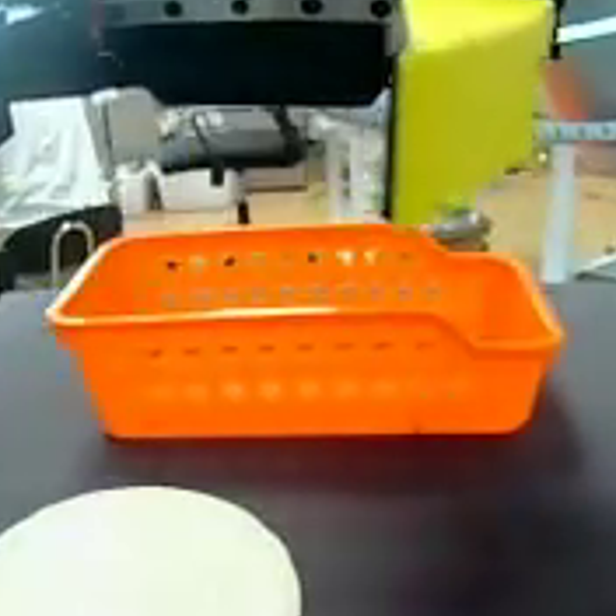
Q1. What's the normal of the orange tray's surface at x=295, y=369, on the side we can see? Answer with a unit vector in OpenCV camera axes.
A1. x=-0.04, y=0.56, z=-0.83

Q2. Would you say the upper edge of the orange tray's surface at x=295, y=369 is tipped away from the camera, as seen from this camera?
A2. No

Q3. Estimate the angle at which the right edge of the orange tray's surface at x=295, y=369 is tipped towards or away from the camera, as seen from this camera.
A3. Towards by 4°

